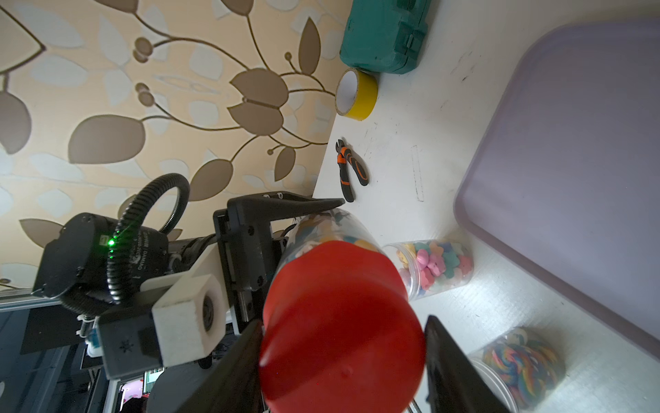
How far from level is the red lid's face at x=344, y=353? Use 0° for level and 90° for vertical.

63 deg.

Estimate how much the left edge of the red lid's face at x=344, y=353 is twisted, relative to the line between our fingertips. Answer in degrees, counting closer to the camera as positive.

4

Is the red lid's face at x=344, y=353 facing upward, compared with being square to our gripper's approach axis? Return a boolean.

True

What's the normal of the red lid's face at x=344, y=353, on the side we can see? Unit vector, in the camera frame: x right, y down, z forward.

[0.05, 0.02, -1.00]

